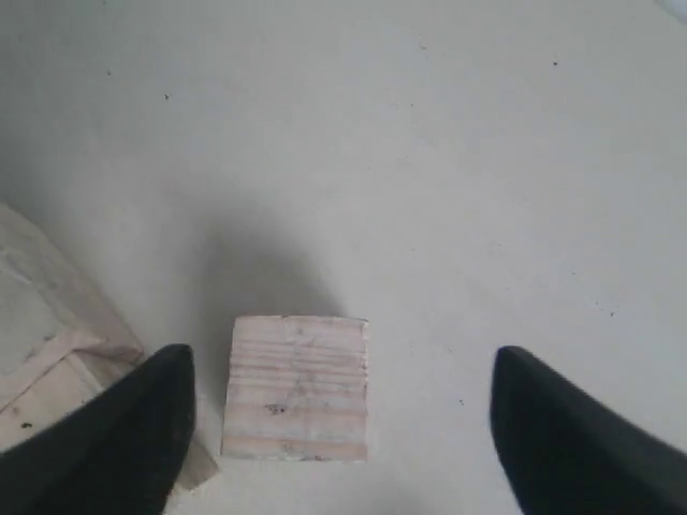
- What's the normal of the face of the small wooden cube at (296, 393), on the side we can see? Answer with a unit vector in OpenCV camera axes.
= x=0.02, y=-0.31, z=-0.95
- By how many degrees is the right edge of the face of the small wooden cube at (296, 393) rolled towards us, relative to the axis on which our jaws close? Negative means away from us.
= 0
